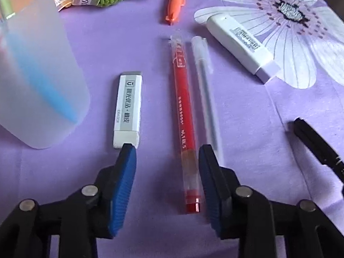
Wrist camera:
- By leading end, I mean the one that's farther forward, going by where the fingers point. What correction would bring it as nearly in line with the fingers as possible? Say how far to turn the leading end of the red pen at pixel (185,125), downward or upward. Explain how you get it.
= Ends: upper (176,36); lower (193,213)
Axis, lower to upper (right, down, forward): [-0.06, -0.92, 0.40]
Fingers: [-0.01, -0.41, 0.91]
Result: turn it 42° down
